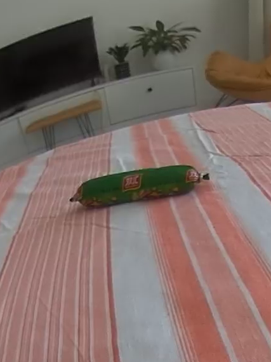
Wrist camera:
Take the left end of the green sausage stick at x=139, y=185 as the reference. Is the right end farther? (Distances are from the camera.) no
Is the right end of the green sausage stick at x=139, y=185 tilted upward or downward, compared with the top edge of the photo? up
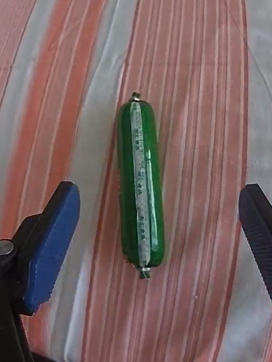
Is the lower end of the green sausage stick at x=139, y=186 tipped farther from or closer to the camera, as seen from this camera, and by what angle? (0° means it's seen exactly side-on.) closer by 7°
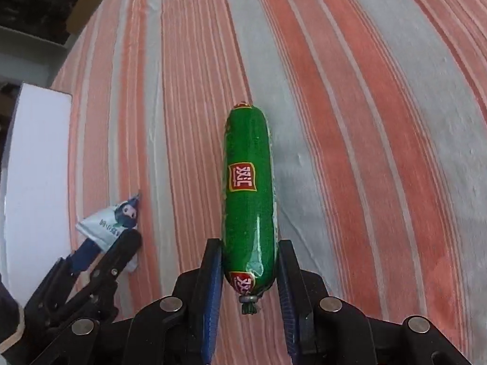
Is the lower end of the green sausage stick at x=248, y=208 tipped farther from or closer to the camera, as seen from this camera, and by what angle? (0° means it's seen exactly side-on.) closer by 24°
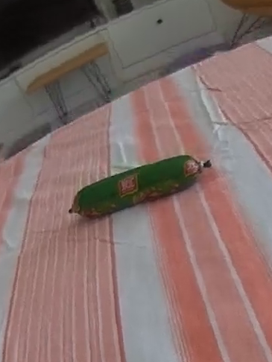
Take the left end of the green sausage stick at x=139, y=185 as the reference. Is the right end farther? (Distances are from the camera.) no
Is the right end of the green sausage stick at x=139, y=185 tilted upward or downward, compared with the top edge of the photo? up
